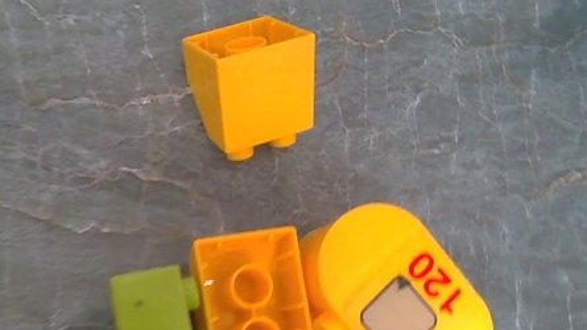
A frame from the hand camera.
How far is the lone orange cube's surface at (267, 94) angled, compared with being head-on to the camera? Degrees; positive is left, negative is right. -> -25
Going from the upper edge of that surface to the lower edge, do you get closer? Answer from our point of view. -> no
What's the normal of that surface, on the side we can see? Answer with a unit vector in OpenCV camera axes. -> x=0.45, y=0.35, z=-0.82
